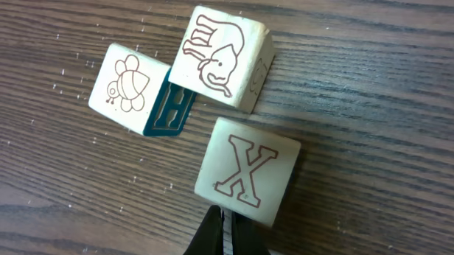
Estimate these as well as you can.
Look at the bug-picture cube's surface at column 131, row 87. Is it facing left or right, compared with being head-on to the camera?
Left

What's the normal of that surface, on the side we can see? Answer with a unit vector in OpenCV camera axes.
(-0.29, -0.04, -0.96)

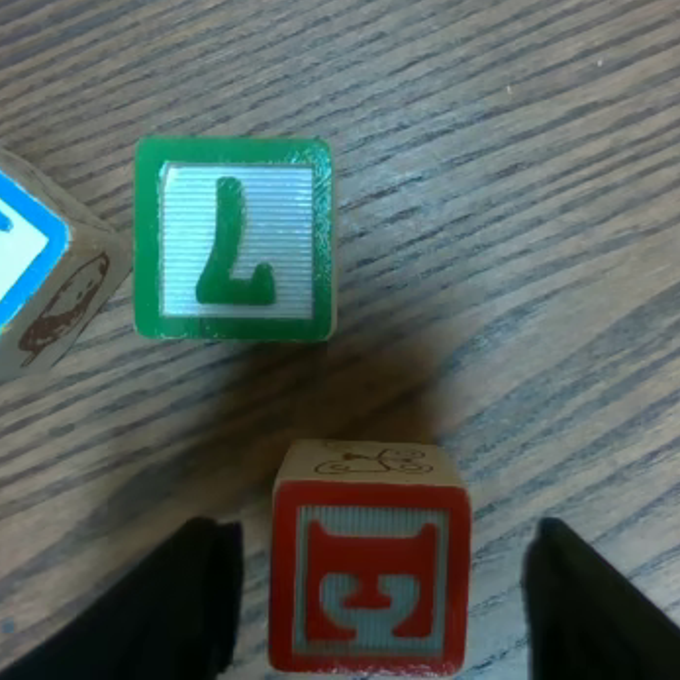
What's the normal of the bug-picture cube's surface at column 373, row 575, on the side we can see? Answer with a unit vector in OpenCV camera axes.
(-0.04, 0.02, -1.00)

